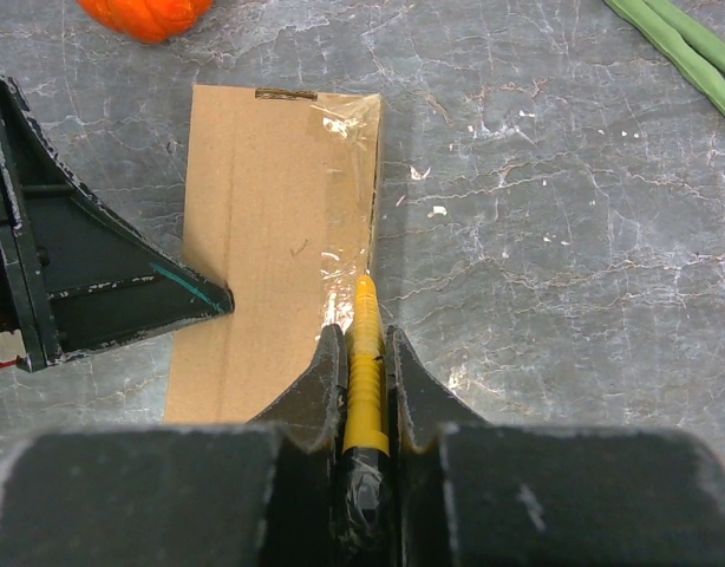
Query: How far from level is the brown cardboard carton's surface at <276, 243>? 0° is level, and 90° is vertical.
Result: 2°
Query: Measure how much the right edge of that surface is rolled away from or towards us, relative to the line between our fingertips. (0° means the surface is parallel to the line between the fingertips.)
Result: away from us by 1°
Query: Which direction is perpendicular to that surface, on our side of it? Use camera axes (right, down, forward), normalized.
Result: [0.00, -0.02, -1.00]
